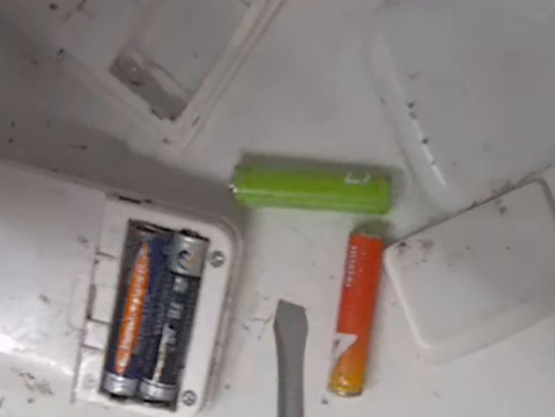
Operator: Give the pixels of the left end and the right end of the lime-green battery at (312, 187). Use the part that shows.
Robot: (231, 181) and (393, 193)
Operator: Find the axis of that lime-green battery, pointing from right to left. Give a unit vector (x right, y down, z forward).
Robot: (-1.00, -0.06, 0.03)
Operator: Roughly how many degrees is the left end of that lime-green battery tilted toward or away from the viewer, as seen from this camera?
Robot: 0°
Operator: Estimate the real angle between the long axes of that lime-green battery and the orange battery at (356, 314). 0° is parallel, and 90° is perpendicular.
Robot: 86°
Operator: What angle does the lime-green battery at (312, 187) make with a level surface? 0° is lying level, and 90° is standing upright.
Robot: 3°
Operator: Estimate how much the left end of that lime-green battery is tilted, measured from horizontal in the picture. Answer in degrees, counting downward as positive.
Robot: -4
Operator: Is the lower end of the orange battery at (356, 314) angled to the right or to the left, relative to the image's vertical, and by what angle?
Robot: 8° left
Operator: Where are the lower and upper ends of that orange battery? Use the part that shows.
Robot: (345, 396) and (368, 231)
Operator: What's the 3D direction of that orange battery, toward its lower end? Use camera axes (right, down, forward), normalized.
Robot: (-0.14, 0.98, -0.10)
